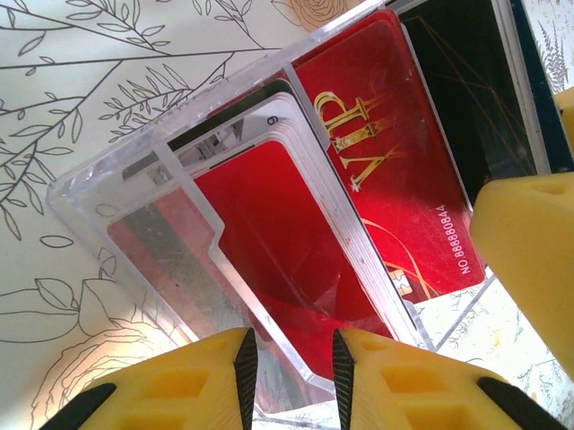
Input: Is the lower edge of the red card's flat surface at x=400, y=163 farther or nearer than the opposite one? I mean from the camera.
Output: farther
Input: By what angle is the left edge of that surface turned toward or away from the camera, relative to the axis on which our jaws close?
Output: 5° away from the camera
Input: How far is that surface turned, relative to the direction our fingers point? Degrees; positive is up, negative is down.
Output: -2
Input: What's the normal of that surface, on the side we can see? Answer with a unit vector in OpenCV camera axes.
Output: (-0.09, 0.47, -0.88)
